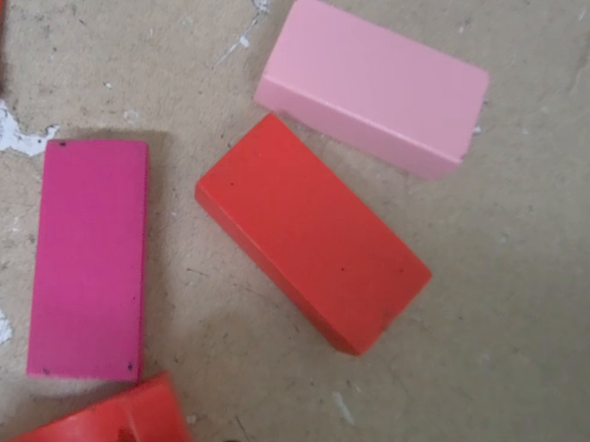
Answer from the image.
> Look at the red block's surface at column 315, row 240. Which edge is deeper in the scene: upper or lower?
the upper edge
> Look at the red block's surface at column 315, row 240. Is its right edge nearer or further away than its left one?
further away
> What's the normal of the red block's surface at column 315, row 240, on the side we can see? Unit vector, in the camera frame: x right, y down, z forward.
[0.27, -0.20, -0.94]
